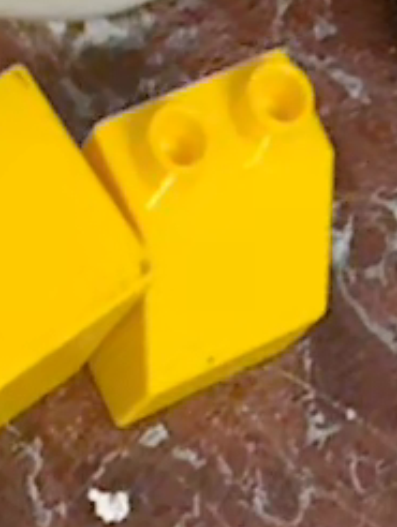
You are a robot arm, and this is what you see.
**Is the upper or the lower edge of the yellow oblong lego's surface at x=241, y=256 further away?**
lower

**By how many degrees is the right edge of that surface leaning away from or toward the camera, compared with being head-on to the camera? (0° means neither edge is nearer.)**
away by 41°

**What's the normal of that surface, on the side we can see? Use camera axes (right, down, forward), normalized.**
[0.61, 0.27, -0.75]

